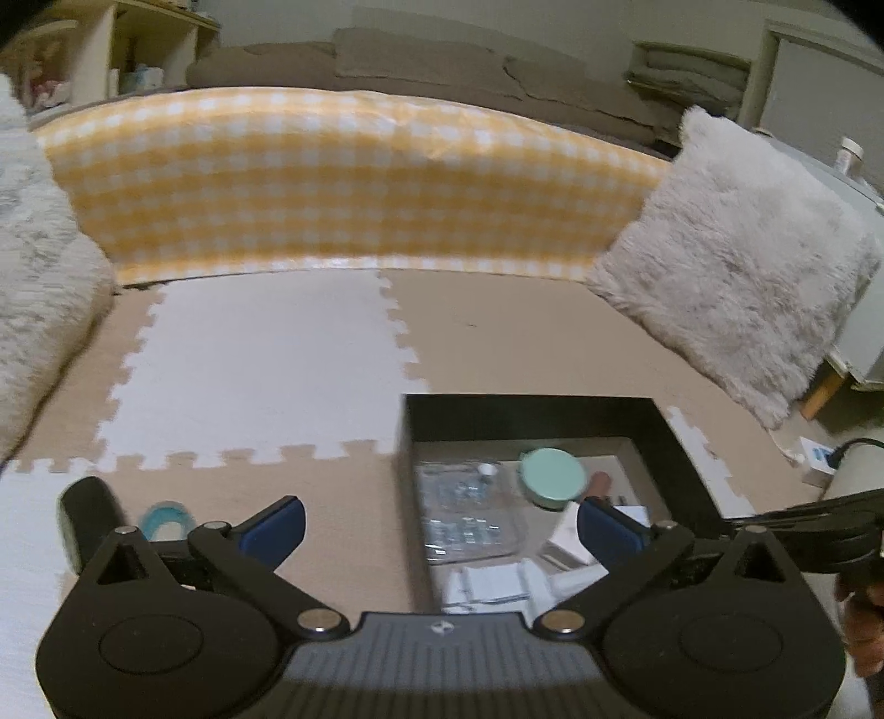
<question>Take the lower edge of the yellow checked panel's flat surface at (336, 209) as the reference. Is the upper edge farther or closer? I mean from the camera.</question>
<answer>Closer</answer>
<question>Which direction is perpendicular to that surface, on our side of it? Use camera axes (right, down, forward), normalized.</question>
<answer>[0.20, 0.80, -0.57]</answer>
